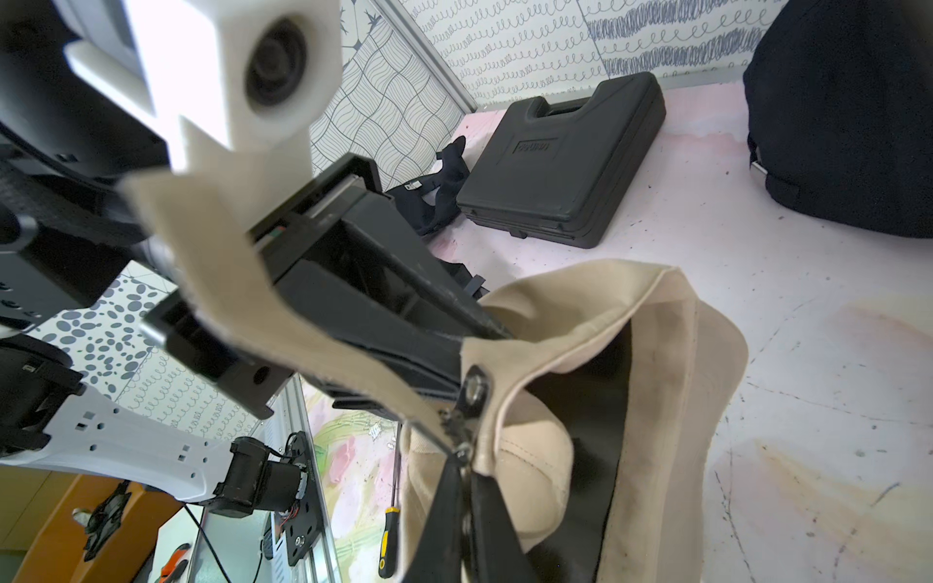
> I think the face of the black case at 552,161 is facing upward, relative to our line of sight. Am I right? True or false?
True.
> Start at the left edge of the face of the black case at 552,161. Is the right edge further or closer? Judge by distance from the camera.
Closer.
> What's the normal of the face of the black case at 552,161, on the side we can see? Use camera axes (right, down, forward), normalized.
x=-0.64, y=-0.43, z=-0.63
